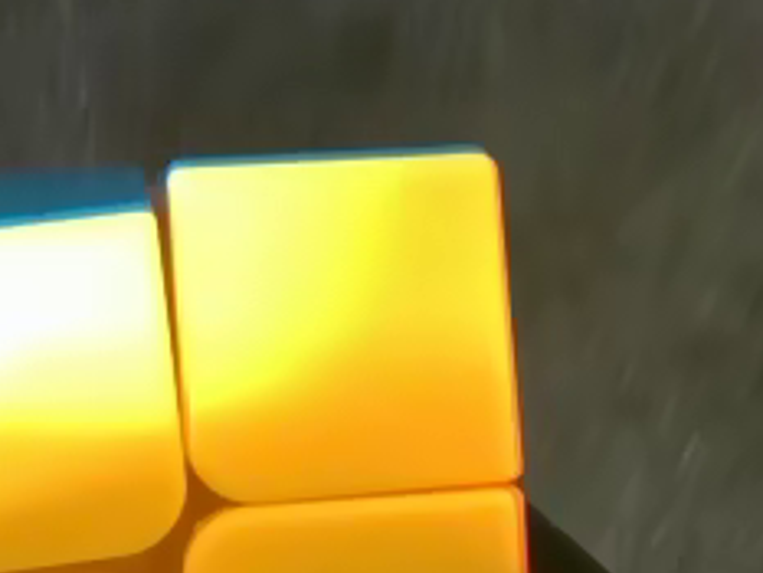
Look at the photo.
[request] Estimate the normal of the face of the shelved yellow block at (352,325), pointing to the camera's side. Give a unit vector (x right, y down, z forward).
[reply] x=0.24, y=0.03, z=-0.97
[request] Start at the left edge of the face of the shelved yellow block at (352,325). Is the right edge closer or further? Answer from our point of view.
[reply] Further
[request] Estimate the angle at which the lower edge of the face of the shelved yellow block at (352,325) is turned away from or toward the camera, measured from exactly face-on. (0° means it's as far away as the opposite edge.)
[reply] Away by 4 degrees
